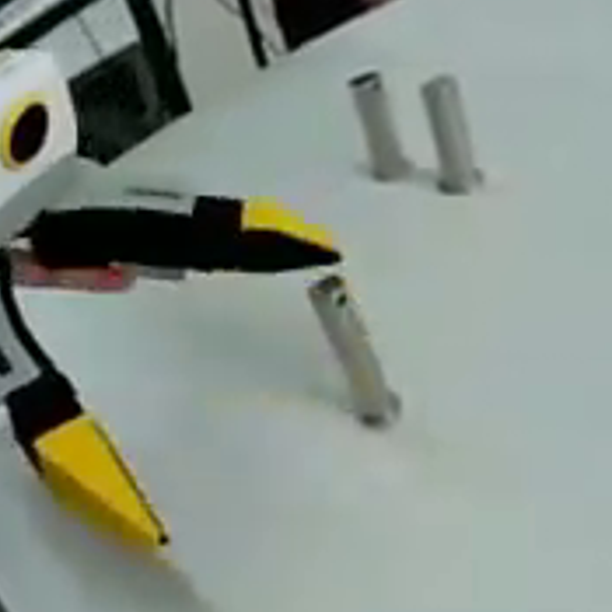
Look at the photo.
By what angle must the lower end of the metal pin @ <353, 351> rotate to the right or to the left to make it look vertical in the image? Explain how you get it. Ends: lower <384, 425>; upper <324, 277>
Result: Turn it 22° left.
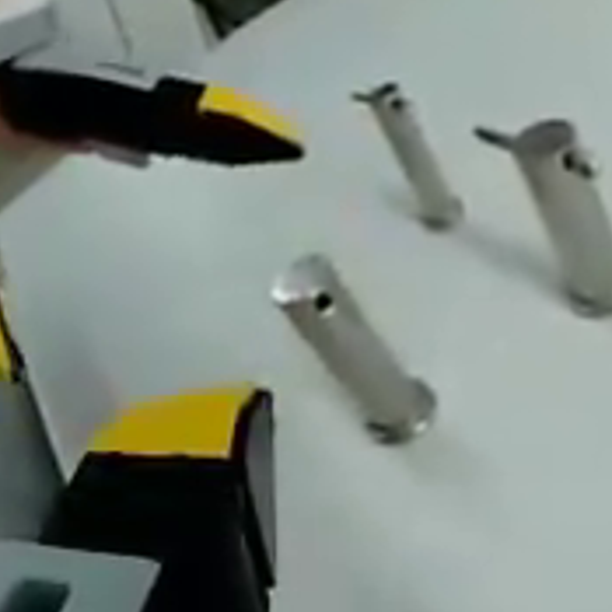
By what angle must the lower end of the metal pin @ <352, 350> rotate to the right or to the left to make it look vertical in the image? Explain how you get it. Ends: lower <420, 433>; upper <289, 264>
Result: Turn it 38° left.
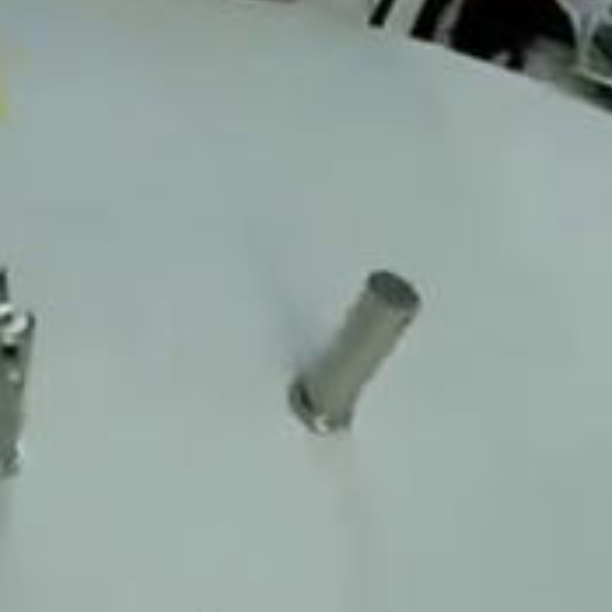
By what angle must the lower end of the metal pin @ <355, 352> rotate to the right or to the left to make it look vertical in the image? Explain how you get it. Ends: lower <305, 423>; upper <404, 279>
Result: Turn it 35° right.
